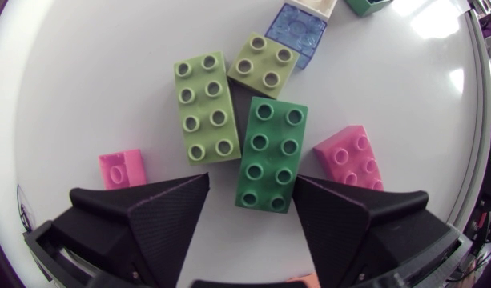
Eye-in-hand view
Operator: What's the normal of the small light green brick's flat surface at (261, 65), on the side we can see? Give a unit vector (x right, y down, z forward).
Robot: (-0.10, 0.11, -0.99)
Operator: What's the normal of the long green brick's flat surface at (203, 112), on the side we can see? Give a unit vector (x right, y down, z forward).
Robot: (-0.07, 0.08, -0.99)
